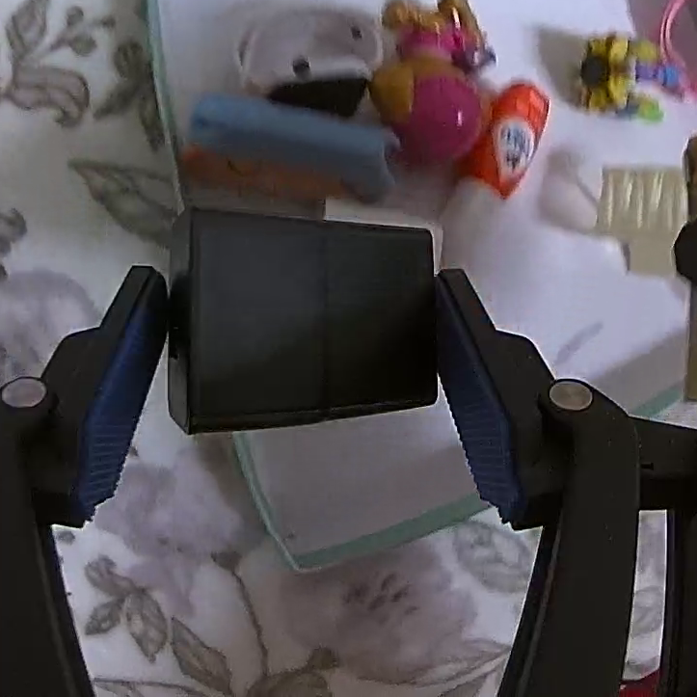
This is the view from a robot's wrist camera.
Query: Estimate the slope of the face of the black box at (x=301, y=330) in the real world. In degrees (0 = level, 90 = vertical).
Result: 5 degrees
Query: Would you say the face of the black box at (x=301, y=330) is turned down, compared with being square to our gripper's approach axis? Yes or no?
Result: No
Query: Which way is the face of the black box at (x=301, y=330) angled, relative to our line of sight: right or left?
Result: Right
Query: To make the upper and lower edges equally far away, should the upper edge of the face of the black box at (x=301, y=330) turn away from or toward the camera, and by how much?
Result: Turn it 2 degrees toward the camera
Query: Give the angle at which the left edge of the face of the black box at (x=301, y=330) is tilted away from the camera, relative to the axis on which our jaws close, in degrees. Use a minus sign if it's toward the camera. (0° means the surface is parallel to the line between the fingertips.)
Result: -15
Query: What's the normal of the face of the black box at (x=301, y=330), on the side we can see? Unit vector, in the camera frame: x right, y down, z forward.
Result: (0.36, -0.01, -0.93)
